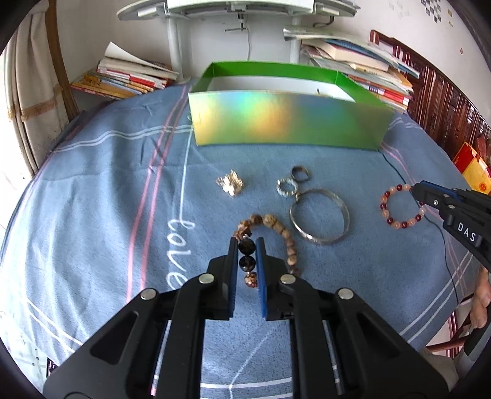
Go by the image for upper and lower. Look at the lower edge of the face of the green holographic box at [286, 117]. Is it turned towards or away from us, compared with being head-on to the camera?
Away.
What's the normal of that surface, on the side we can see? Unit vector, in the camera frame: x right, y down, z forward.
[0.03, 0.80, -0.60]
